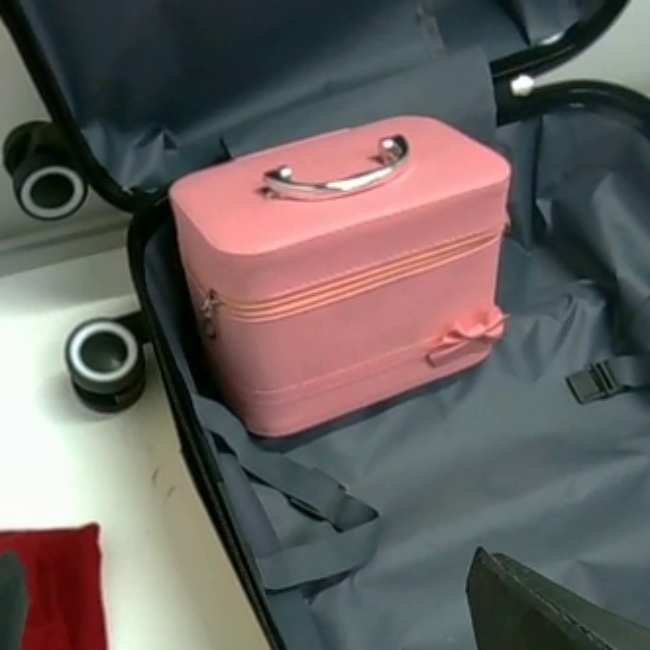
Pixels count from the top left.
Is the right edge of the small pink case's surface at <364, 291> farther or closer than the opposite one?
Farther.
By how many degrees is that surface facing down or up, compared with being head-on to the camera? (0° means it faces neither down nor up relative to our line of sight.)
Down by 31°.
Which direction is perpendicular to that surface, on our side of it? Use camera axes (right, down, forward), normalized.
[0.44, 0.48, -0.76]
